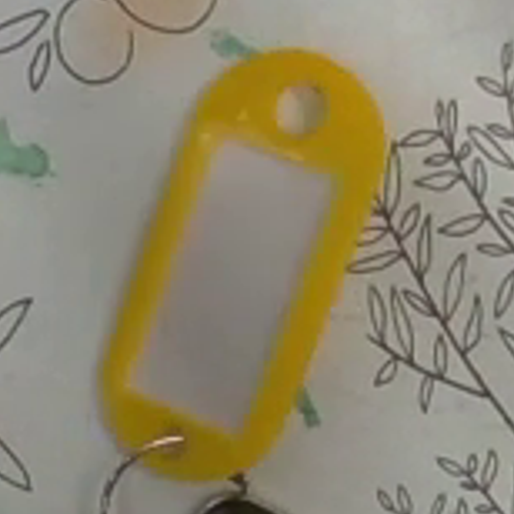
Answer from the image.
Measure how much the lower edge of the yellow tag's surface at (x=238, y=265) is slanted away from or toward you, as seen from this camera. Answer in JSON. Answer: {"direction": "away", "degrees": 4}
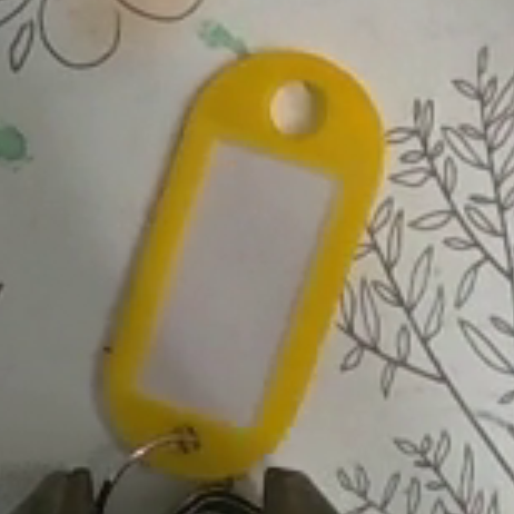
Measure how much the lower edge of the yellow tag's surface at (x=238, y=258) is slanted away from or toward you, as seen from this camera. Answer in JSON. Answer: {"direction": "away", "degrees": 11}
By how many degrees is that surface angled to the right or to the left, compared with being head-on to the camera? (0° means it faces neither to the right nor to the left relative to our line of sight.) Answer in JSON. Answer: {"direction": "right", "degrees": 9}
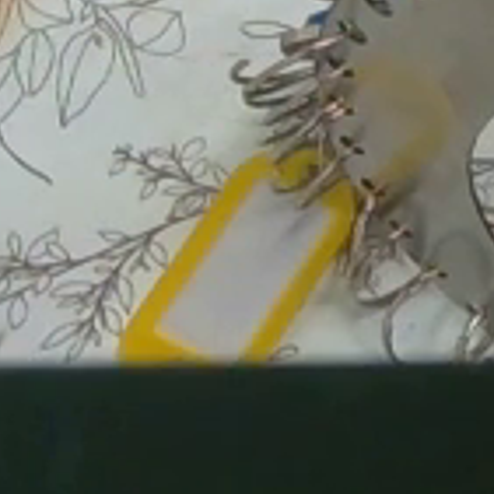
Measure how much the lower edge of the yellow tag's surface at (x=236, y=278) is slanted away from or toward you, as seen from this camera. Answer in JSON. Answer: {"direction": "toward", "degrees": 4}
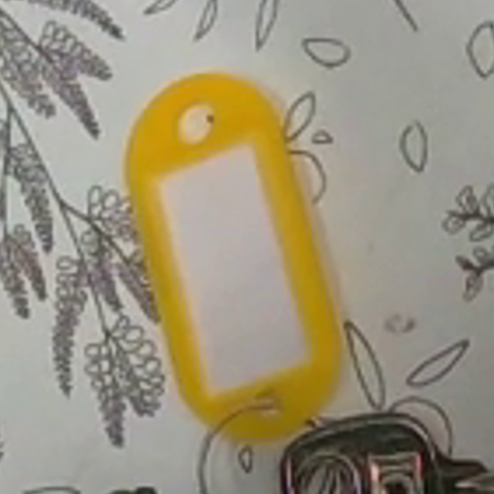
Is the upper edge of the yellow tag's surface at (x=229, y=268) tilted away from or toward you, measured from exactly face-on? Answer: Away
